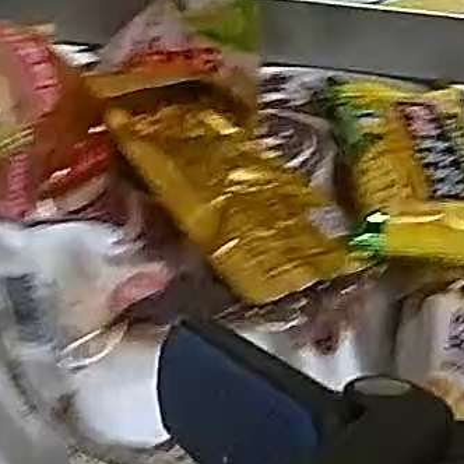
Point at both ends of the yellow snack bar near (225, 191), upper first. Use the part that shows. (127, 86) and (321, 298)
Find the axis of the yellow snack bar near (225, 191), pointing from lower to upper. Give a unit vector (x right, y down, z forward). (-0.58, -0.64, 0.51)
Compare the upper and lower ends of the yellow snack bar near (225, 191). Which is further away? The upper end.
